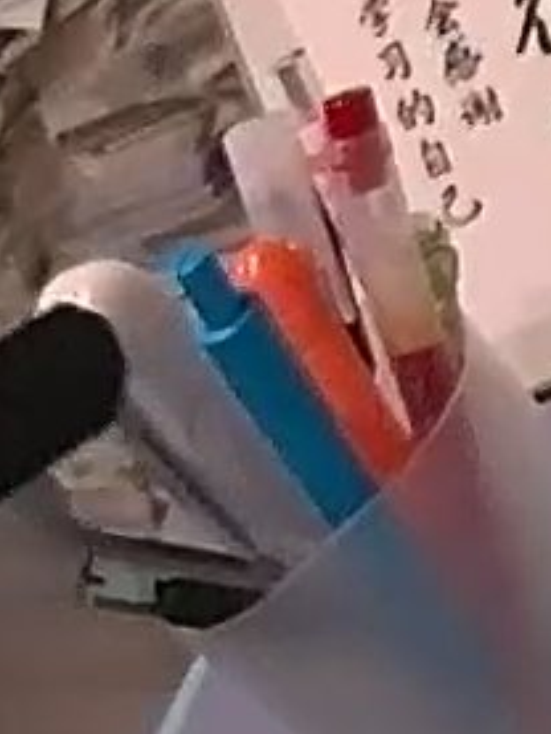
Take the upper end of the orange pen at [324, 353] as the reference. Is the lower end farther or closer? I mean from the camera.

farther

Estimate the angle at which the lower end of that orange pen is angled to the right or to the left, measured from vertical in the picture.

32 degrees right

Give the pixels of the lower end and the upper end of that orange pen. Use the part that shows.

[400, 473] and [251, 230]

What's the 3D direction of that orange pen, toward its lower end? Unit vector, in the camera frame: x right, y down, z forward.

x=0.52, y=0.74, z=0.42

